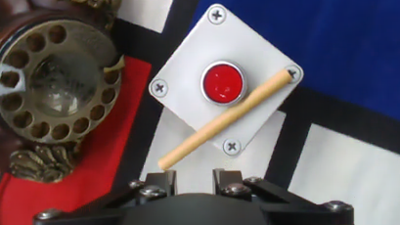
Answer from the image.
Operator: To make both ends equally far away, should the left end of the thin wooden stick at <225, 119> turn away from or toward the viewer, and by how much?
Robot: turn it 9 degrees toward the viewer
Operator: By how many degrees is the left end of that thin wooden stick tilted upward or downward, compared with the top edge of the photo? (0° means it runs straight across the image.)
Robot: 36 degrees down
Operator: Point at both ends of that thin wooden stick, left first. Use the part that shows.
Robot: <160, 167> and <289, 73>
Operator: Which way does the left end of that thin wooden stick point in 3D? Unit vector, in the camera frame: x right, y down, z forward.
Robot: [-0.80, 0.57, 0.19]
